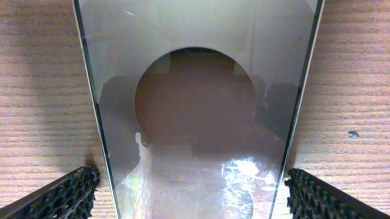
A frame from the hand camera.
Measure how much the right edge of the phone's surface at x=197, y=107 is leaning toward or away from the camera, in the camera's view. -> Away by 1°.
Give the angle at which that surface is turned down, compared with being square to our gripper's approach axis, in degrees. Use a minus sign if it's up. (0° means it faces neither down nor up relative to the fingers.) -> -4
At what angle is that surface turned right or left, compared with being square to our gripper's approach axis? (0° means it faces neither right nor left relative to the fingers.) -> Right by 1°.
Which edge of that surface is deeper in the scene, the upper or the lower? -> Lower.
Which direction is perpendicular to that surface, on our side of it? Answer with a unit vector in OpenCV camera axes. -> x=0.00, y=0.37, z=-0.93
